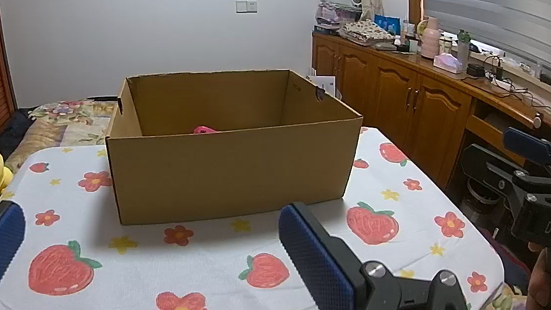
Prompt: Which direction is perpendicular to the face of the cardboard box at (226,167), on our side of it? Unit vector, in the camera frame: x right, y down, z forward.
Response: (0.36, 0.53, -0.77)

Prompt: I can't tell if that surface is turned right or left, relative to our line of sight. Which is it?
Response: Right.

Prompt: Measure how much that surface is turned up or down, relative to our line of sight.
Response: Down by 36°.

